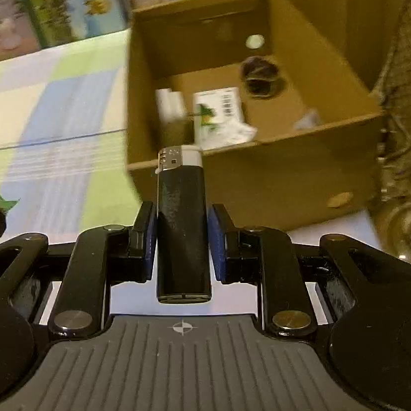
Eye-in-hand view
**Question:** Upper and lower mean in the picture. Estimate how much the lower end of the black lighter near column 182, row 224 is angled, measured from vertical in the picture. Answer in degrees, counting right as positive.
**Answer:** 1

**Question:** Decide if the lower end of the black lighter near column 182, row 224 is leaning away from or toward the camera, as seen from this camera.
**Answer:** Toward the camera.

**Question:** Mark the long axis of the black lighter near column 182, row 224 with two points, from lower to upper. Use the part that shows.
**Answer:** column 182, row 303 and column 181, row 145

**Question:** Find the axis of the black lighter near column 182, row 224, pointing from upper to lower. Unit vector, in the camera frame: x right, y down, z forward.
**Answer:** (0.04, 0.92, -0.40)

